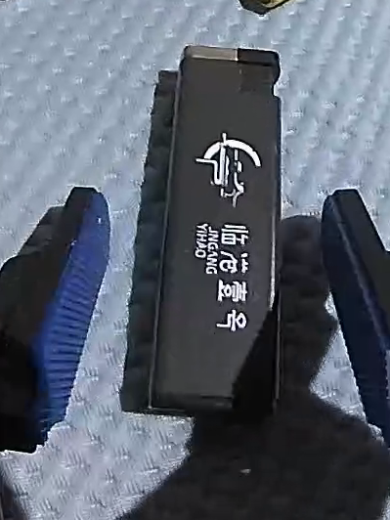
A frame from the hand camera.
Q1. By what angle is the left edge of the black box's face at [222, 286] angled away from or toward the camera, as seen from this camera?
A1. toward the camera by 6 deg

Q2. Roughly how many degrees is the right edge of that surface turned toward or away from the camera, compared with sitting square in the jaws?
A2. away from the camera by 4 deg

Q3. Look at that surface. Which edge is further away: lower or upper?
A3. the upper edge

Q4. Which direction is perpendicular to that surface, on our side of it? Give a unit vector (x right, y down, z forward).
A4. x=0.06, y=-0.22, z=-0.97

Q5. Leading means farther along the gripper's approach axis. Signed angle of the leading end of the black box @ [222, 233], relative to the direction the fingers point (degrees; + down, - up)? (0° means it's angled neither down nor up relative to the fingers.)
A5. -41

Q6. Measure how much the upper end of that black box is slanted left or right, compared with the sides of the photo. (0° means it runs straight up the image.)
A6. 0 deg

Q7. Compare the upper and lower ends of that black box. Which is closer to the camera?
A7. the lower end

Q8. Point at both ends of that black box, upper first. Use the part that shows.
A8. [221, 47] and [223, 416]

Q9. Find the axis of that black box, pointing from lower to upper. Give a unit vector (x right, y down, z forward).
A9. x=0.01, y=-0.97, z=0.24

